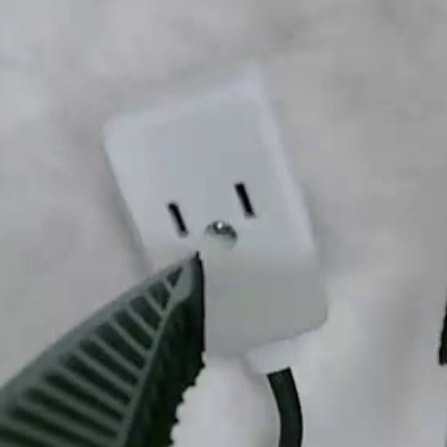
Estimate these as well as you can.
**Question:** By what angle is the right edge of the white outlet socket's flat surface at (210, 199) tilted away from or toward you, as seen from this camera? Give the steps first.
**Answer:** Normal (right, down, forward): x=-0.02, y=0.46, z=-0.89
Result: 2° toward me.

